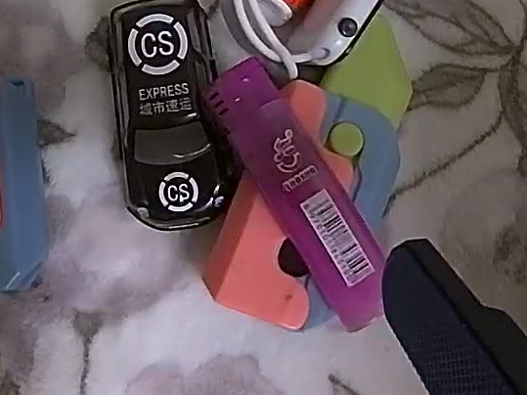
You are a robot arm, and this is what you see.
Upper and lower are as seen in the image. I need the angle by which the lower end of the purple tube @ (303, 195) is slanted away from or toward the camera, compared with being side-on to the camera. 1° toward
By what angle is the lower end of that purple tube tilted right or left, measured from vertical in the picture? 32° right
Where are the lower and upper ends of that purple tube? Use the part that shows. (378, 319) and (225, 72)
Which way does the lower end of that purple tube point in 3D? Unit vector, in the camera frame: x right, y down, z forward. [0.53, 0.85, -0.05]
